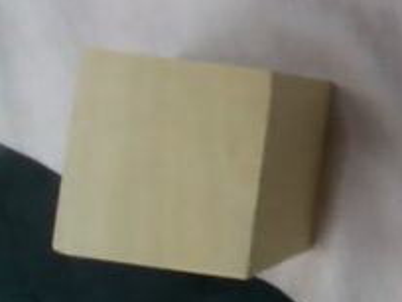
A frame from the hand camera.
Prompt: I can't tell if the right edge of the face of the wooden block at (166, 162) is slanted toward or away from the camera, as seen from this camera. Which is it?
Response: Toward

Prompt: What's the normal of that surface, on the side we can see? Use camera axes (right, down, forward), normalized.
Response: [-0.43, 0.00, -0.90]

